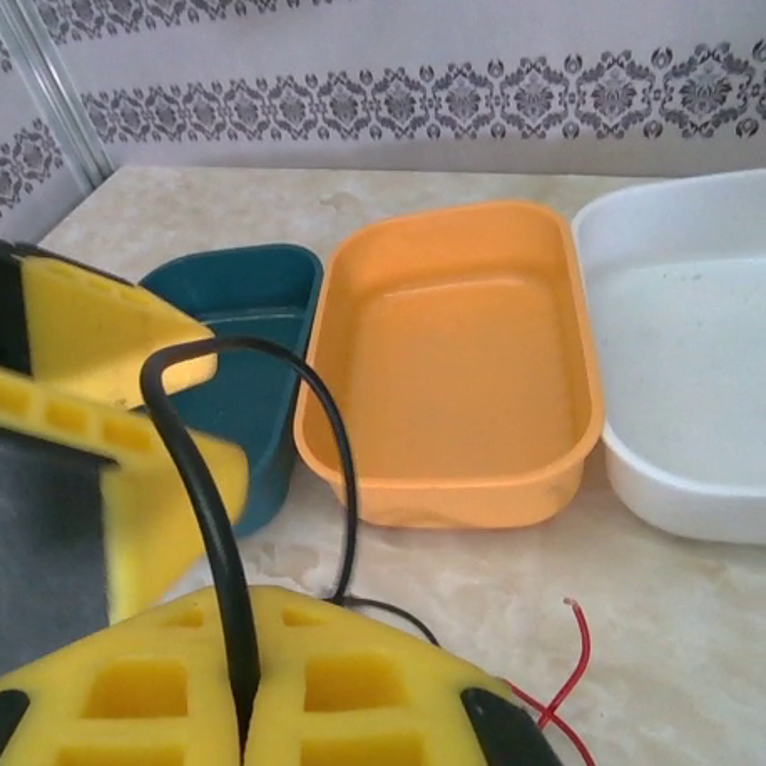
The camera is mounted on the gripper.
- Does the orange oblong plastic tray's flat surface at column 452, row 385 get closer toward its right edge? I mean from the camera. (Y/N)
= Y
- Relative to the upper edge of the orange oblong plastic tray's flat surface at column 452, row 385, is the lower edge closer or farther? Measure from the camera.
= closer
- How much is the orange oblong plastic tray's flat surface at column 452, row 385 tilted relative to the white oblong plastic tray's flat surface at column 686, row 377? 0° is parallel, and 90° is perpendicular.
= 2°
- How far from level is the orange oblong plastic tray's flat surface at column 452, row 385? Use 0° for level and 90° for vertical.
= 2°
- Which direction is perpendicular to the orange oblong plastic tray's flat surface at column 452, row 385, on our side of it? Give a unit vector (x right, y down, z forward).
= x=-0.19, y=-0.66, z=-0.72
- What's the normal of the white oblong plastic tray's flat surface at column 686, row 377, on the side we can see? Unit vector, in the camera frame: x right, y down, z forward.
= x=-0.16, y=-0.67, z=-0.73
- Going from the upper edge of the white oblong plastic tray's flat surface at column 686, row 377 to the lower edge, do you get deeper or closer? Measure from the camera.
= closer
